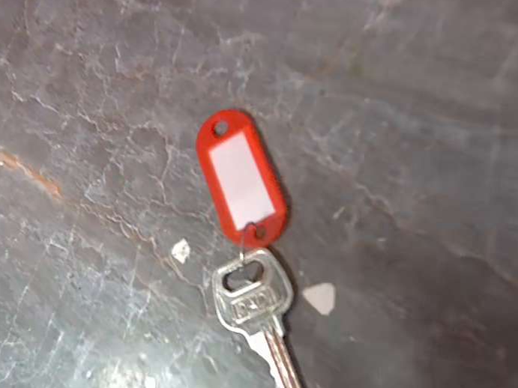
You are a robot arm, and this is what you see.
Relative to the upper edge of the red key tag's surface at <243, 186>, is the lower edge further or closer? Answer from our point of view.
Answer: Closer
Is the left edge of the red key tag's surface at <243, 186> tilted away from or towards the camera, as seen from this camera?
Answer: Away
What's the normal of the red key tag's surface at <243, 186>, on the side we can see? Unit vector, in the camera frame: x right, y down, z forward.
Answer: x=-0.32, y=-0.25, z=-0.91
